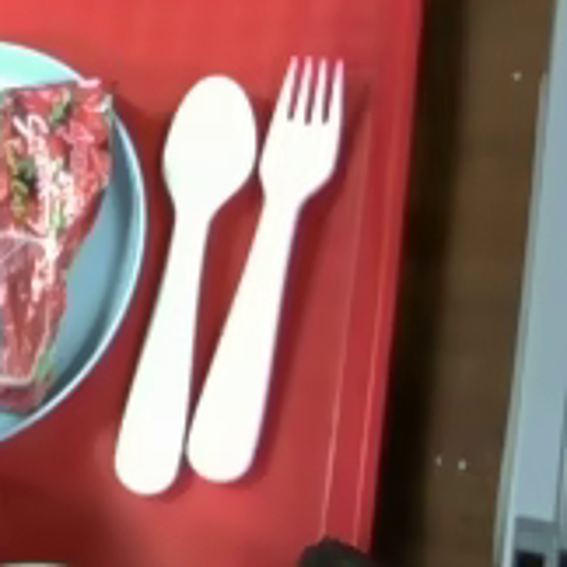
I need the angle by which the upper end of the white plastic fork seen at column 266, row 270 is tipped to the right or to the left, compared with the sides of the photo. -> 14° right
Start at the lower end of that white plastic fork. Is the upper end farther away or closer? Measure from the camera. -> farther away
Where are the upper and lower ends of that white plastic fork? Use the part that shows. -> column 319, row 58 and column 213, row 481
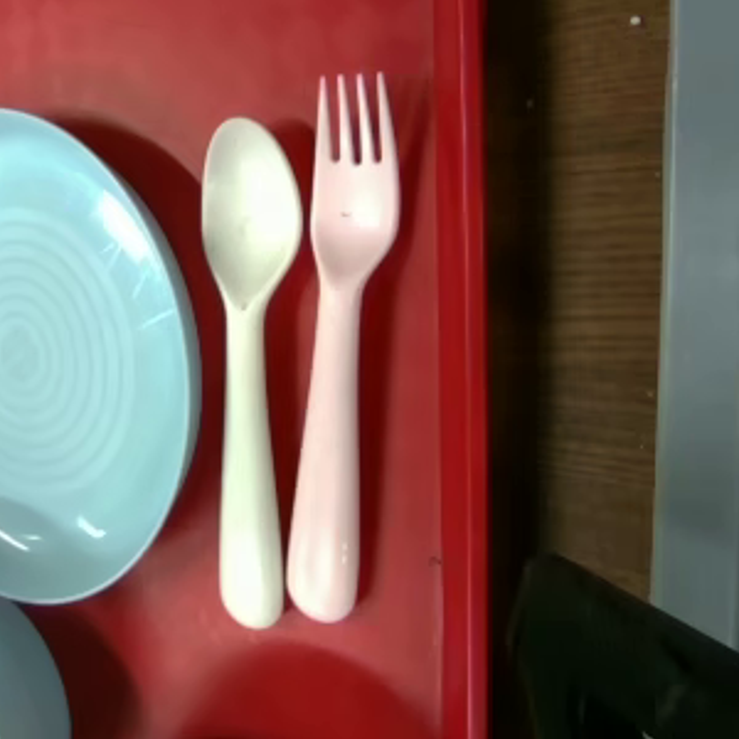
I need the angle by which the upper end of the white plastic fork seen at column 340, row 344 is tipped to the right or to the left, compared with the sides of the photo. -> 6° right
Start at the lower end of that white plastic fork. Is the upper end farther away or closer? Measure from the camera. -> closer
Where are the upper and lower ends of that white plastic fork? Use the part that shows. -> column 368, row 74 and column 311, row 619
